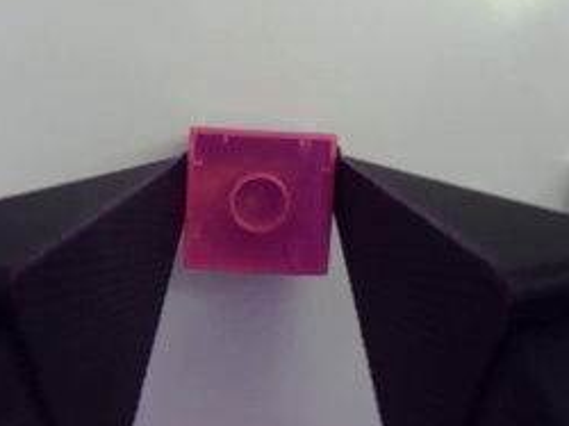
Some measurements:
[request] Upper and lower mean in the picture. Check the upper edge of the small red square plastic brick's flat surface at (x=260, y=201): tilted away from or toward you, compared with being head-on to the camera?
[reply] toward
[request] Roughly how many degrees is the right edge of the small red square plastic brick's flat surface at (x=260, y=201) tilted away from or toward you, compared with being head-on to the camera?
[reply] 0 degrees
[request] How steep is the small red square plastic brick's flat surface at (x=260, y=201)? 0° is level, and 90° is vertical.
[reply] 5 degrees
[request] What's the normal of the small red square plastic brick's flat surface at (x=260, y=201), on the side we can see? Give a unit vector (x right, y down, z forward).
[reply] [0.05, 0.28, -0.96]
